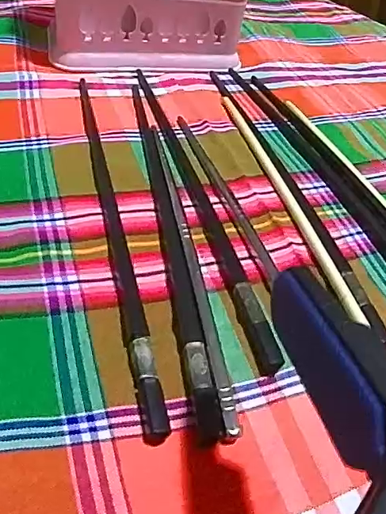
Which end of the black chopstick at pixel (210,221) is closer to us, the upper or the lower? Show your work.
Ends: upper (137,71); lower (274,373)
Axis, lower to upper (right, down, forward): [-0.28, -0.71, 0.64]
Result: lower
